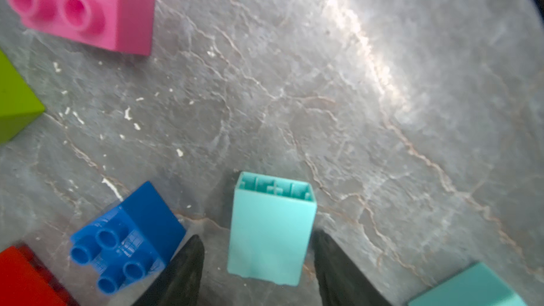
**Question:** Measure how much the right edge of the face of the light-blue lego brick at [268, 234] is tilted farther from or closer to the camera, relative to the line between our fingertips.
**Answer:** 3° closer.

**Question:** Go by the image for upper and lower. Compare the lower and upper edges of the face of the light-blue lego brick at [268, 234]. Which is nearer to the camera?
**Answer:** Upper.

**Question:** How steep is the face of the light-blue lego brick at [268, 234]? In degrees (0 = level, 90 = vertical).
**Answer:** 3°.

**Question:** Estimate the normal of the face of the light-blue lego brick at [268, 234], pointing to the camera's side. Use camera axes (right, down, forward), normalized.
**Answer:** (0.01, 0.33, -0.94)

